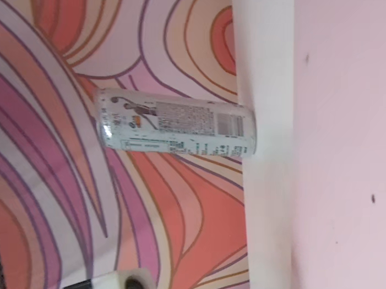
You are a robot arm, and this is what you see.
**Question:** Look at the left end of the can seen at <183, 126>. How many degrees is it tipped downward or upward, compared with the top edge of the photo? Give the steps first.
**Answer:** Ends: left <97, 116>; right <255, 135>
Result: Upward by 7 degrees

